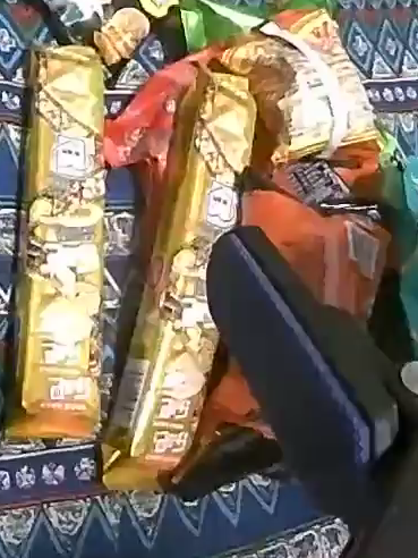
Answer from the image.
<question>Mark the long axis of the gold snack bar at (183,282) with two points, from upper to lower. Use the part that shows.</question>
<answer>(217,67) and (128,492)</answer>
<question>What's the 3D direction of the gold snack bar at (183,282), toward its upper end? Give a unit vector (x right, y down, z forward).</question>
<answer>[0.16, -0.97, 0.20]</answer>
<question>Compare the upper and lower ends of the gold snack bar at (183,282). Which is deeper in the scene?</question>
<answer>The upper end</answer>
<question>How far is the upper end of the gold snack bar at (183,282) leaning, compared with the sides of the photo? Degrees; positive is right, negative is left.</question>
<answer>12</answer>
